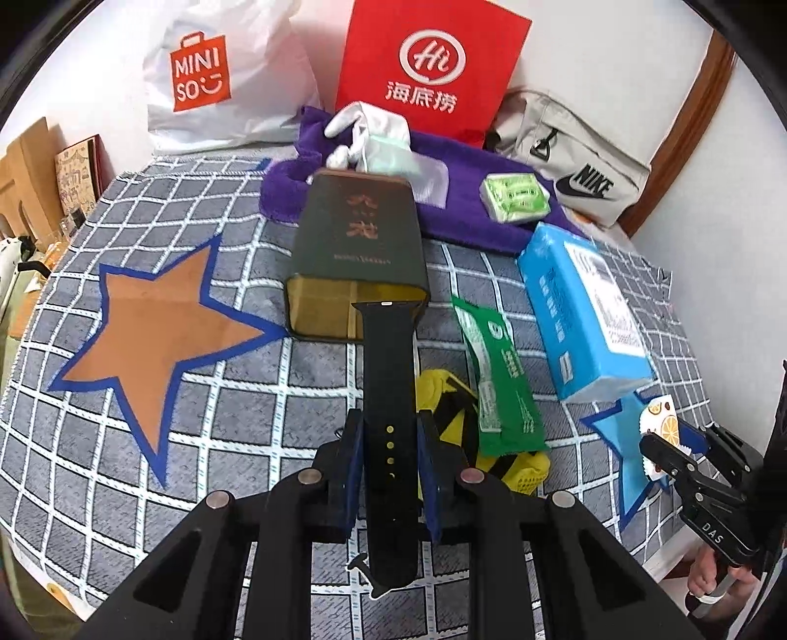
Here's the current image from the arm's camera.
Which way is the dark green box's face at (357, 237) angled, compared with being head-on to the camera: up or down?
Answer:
up
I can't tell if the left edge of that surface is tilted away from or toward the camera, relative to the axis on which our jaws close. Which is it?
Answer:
toward
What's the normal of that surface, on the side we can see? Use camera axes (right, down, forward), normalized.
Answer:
(0.22, -0.56, -0.80)
